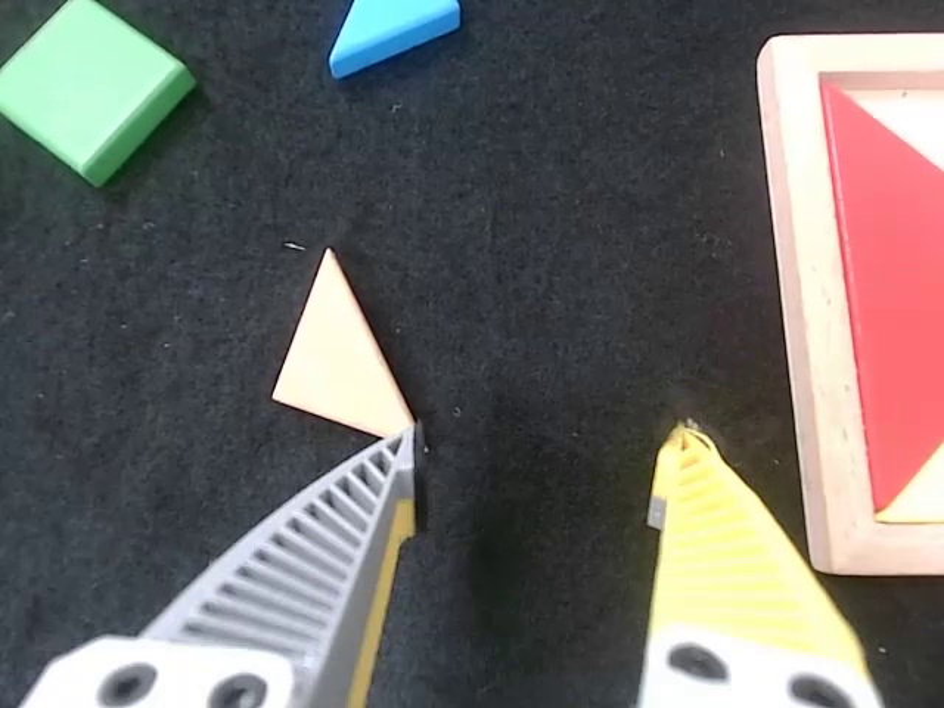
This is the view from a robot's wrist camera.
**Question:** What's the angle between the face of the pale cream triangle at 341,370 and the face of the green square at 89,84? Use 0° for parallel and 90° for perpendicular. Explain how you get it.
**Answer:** Normal (right, down, forward): (0.00, -0.17, -0.99)
Other normal: (0.01, -0.18, -0.98)
Result: 1°

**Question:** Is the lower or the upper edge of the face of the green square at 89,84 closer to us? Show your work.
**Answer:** Normal (right, down, forward): (0.01, -0.18, -0.98)
Result: the lower edge

